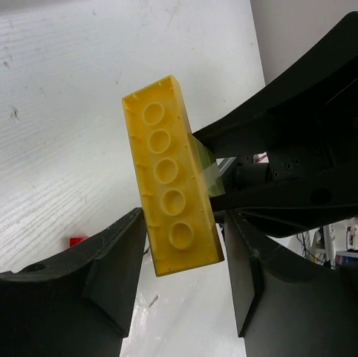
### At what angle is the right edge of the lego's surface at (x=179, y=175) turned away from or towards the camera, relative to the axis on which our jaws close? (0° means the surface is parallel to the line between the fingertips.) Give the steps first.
Normal (right, down, forward): (-0.34, -0.16, -0.93)
Line between the fingertips: (1.00, -0.01, -0.08)
Result: Towards the camera by 15 deg

